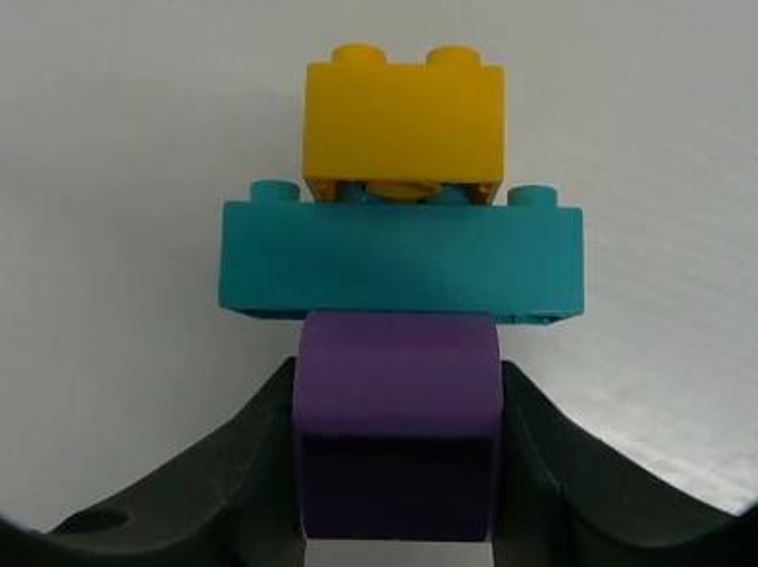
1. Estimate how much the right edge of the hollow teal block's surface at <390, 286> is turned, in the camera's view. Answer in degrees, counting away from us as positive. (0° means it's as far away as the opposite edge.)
-1
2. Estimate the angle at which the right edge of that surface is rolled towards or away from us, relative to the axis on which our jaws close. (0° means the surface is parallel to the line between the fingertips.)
0 degrees
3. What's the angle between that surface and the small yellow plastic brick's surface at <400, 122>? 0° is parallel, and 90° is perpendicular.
8 degrees
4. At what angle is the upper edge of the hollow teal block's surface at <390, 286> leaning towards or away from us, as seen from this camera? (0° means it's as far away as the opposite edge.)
3 degrees away
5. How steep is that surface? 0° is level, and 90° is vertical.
2 degrees
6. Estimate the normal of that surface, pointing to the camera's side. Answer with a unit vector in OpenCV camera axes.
x=-0.04, y=-0.06, z=-1.00
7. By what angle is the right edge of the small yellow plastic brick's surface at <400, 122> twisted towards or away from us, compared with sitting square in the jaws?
1 degree away
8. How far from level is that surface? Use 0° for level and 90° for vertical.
9 degrees
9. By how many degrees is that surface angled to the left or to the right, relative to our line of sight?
0 degrees
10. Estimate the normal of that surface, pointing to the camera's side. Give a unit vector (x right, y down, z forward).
x=-0.02, y=0.07, z=-1.00
